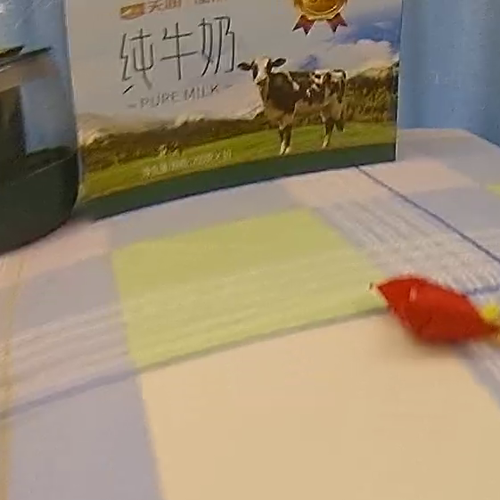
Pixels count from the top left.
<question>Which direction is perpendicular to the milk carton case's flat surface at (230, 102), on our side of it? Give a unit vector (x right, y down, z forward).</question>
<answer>(0.22, 0.30, -0.93)</answer>
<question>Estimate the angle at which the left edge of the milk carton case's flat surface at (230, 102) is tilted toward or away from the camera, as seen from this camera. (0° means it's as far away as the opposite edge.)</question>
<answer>10 degrees toward</answer>
